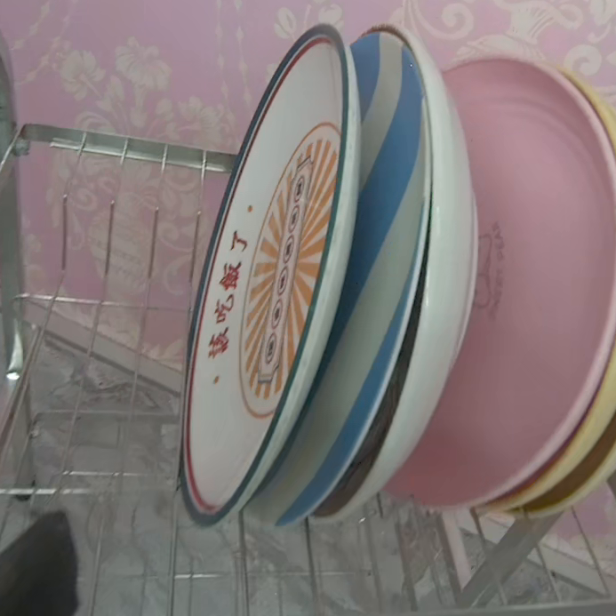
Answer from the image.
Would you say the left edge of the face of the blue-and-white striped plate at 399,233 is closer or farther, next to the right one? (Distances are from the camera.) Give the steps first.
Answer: Normal (right, down, forward): (-0.89, -0.23, -0.40)
Result: Farther
